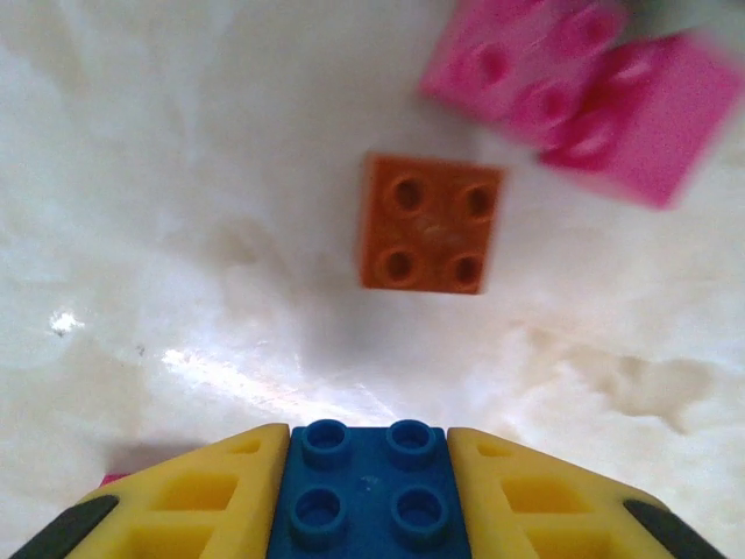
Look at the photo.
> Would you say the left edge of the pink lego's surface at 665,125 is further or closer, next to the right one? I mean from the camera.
Closer.
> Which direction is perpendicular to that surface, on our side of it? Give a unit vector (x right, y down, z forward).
x=0.11, y=0.32, z=-0.94
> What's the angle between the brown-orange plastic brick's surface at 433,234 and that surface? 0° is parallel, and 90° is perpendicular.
1°.
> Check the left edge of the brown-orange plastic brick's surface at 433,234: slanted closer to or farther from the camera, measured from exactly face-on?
Closer.
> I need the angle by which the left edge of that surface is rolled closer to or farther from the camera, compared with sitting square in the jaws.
6° closer.
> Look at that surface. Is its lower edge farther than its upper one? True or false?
True.
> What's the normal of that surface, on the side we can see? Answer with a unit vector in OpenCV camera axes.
x=0.12, y=0.34, z=-0.93
